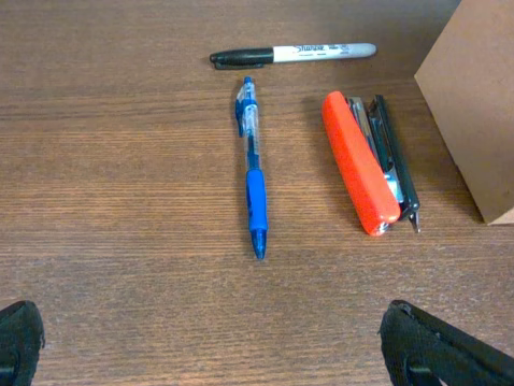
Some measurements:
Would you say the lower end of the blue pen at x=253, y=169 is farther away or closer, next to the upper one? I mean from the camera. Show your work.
Ends: lower x=263, y=259; upper x=243, y=77
Axis, upper to lower (right, down, forward): [0.09, 0.85, -0.53]
Result: closer
